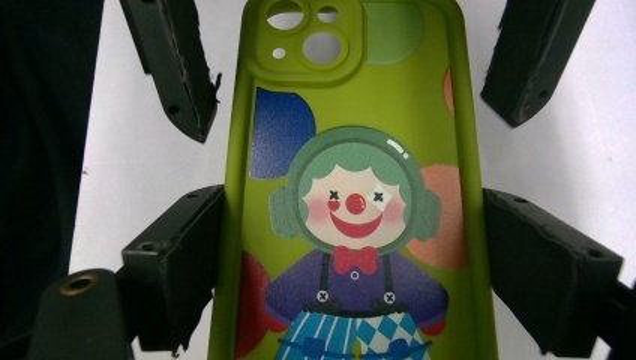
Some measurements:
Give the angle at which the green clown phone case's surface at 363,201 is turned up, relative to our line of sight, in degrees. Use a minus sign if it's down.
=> 10
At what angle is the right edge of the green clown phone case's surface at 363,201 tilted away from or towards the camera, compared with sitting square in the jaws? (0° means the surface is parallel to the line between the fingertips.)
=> 1° towards.
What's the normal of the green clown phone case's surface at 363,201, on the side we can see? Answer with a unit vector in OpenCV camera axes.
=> [-0.01, -0.24, -0.97]
